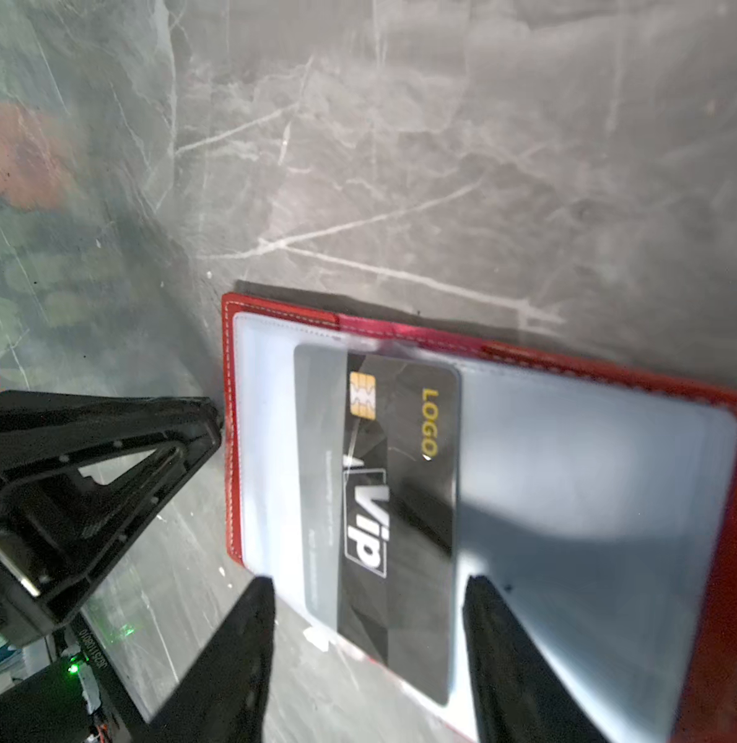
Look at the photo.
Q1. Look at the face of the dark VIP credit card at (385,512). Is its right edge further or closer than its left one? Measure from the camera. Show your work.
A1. Normal (right, down, forward): x=-0.60, y=0.18, z=-0.78
Result: closer

